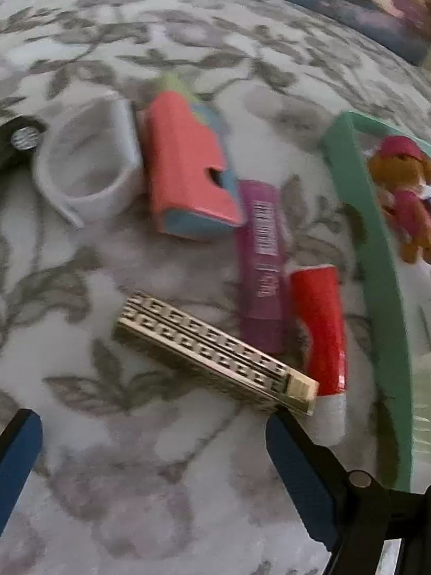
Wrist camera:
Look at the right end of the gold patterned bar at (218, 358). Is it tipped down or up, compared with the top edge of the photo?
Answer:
down
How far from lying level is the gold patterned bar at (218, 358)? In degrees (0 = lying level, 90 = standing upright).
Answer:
0°
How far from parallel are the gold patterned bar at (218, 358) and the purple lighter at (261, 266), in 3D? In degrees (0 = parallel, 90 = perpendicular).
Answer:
69°
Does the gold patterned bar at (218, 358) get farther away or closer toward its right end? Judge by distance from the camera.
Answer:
farther away
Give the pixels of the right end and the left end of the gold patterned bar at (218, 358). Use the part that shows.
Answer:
(314, 407) and (122, 308)
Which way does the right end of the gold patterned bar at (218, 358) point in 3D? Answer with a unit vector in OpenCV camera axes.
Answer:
[0.87, 0.46, 0.14]
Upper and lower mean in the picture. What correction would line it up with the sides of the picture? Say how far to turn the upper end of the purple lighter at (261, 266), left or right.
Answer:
0°
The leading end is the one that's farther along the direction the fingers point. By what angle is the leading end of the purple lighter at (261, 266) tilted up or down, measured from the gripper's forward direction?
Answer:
up by 66°
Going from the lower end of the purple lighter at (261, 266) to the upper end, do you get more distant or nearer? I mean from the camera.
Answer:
more distant
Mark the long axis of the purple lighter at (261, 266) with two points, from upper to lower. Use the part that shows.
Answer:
(258, 179) and (258, 353)
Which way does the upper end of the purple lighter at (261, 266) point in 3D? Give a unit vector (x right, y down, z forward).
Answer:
[0.06, -0.96, 0.28]
